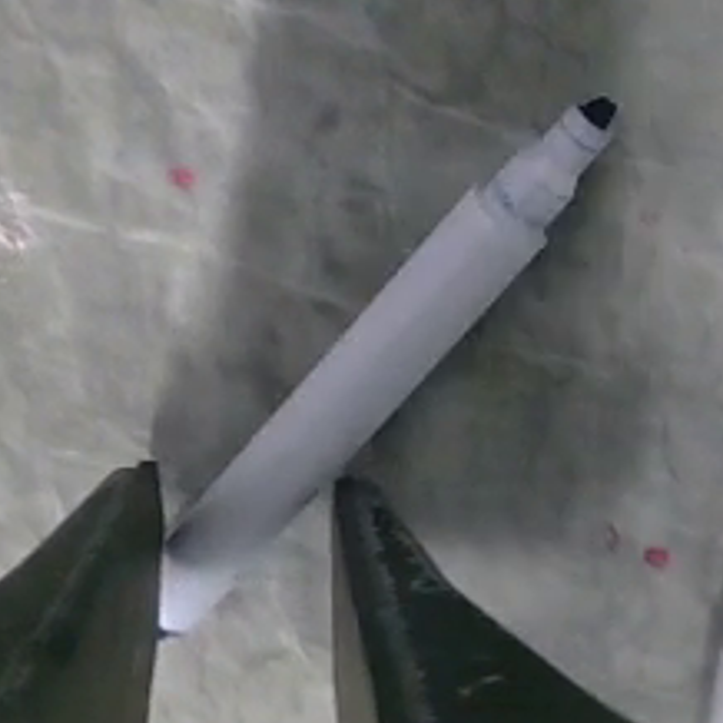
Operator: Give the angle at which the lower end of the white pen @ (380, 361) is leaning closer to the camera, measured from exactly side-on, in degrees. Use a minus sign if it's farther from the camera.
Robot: -26
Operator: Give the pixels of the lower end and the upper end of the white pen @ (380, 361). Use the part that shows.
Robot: (151, 617) and (611, 101)
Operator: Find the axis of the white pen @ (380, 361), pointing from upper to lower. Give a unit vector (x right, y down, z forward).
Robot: x=-0.60, y=0.68, z=0.42
